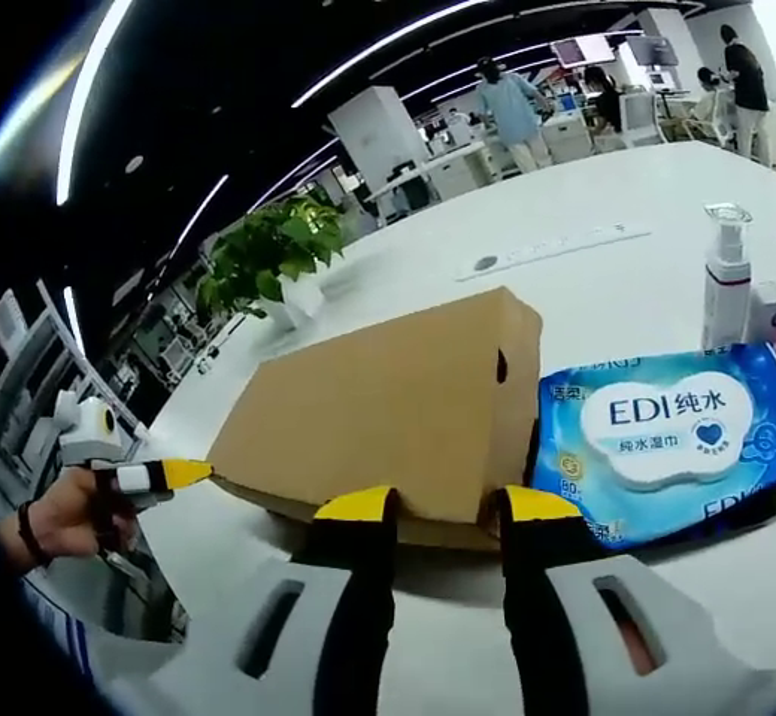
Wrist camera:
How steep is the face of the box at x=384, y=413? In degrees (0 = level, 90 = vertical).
6°.

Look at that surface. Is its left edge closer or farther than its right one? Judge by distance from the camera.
Farther.

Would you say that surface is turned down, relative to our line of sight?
No.

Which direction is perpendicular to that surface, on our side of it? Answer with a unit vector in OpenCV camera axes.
x=-0.56, y=-0.62, z=-0.56

